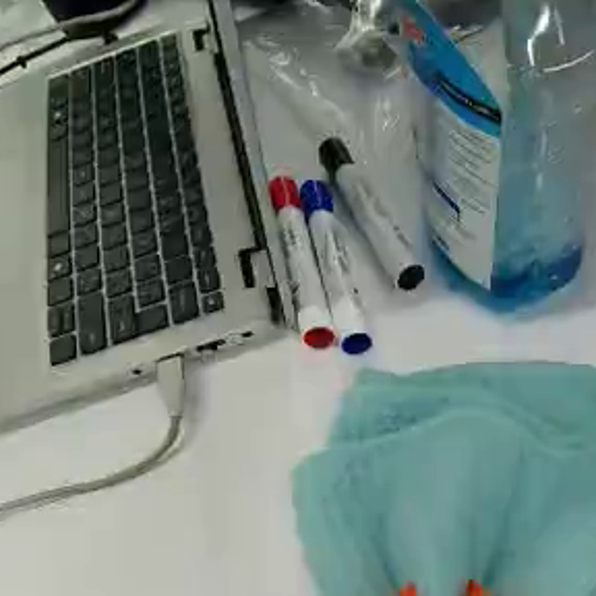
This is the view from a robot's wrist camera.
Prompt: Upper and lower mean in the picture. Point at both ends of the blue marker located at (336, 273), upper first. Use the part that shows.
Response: (312, 179) and (358, 354)

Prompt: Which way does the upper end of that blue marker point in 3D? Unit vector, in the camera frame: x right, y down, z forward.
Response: (-0.13, -0.69, 0.71)

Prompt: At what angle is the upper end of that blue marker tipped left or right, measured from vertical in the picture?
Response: 15° left

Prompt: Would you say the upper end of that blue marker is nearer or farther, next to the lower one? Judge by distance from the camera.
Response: farther

